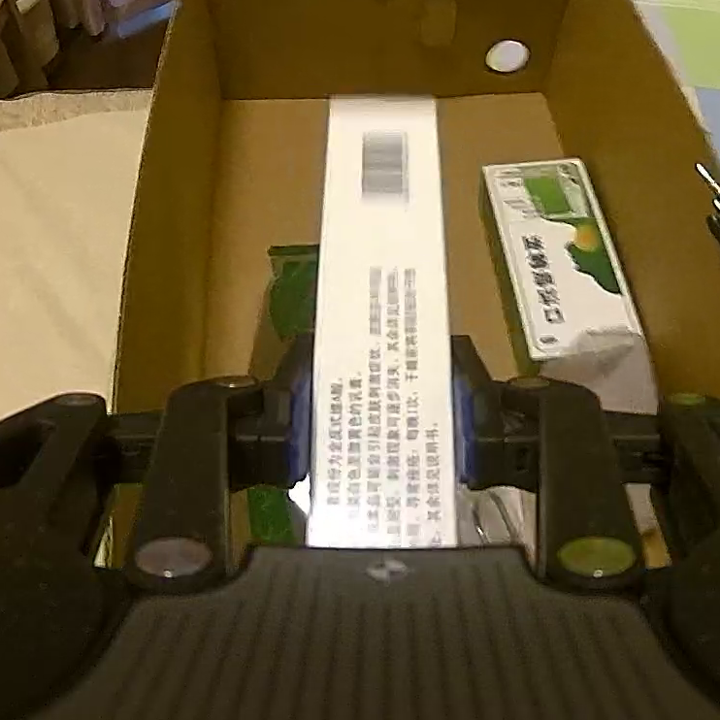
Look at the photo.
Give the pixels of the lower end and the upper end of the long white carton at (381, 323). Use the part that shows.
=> (382, 549) and (380, 96)
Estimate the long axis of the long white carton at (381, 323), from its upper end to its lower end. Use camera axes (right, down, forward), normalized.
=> x=-0.01, y=0.93, z=-0.37
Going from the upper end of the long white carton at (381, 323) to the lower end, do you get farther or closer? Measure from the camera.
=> closer
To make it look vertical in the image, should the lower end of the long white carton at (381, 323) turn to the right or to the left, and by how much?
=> 0°
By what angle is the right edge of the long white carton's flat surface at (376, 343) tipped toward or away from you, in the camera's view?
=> 3° away
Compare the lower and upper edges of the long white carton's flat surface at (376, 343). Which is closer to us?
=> lower
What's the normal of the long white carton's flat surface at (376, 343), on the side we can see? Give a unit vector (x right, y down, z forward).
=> x=0.02, y=-0.37, z=-0.93
